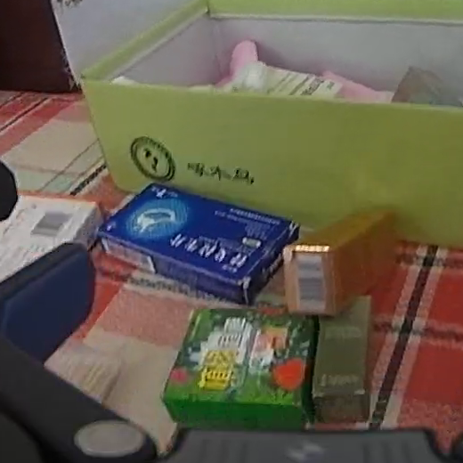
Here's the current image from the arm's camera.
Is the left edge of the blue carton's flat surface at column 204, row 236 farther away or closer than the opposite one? farther away
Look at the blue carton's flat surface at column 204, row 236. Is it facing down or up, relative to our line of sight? up
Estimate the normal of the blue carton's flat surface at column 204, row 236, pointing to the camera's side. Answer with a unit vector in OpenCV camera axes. x=-0.20, y=-0.76, z=-0.62
